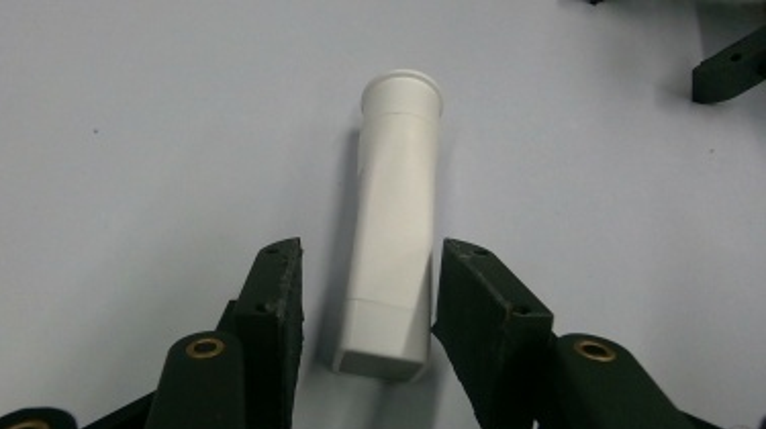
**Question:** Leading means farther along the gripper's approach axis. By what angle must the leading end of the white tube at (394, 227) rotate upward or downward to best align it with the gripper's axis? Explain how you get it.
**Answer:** Ends: upper (404, 70); lower (384, 378)
Axis, lower to upper (right, down, forward): x=0.06, y=-0.81, z=0.58
Fingers: x=-0.11, y=-0.23, z=0.97
Result: turn it down by 42°

